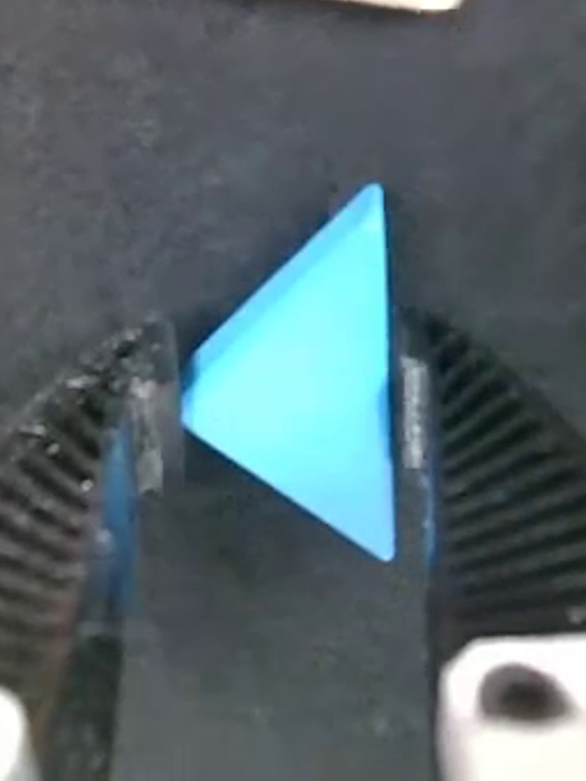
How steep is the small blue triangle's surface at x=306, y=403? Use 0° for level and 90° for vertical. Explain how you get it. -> Normal (right, down, forward): [-0.01, 0.29, -0.96]
Up: [0.09, 0.60, -0.80]
Result: 21°
